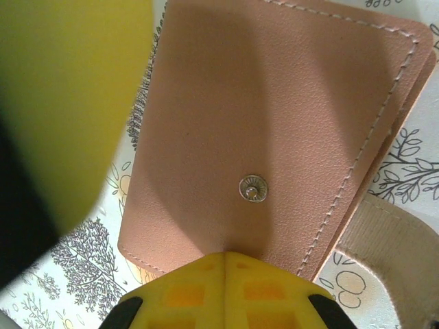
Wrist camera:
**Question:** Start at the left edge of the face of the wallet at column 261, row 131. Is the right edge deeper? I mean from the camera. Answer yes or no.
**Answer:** no

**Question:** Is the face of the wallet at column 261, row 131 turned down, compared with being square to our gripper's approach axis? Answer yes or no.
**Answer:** no

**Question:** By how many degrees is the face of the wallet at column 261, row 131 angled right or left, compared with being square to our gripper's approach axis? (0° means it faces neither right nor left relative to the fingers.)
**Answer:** left by 22 degrees

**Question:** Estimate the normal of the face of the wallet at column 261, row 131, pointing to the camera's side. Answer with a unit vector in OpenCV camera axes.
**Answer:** [-0.37, 0.22, -0.90]

